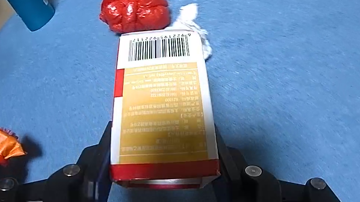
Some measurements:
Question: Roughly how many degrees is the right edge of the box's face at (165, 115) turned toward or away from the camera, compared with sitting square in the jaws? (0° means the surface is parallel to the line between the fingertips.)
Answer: 8° toward the camera.

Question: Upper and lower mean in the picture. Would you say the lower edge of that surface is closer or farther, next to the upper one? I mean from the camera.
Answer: Closer.

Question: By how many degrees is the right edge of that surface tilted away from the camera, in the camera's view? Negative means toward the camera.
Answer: -7

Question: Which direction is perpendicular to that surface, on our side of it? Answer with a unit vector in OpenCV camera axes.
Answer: x=-0.06, y=-0.44, z=-0.90

